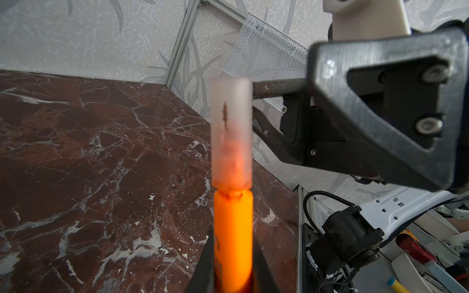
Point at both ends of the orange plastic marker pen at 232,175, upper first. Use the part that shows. 230,78 and 234,292
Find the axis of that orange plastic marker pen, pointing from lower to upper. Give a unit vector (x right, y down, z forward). (-0.02, -0.99, -0.14)
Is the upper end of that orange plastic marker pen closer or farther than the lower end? closer
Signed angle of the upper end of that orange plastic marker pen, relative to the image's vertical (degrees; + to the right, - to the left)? -1
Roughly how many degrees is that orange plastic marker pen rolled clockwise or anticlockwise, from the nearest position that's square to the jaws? 1° anticlockwise
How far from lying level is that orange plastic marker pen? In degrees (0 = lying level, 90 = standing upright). 53°
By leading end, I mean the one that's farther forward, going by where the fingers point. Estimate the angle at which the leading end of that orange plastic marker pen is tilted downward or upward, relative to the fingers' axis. 71° up
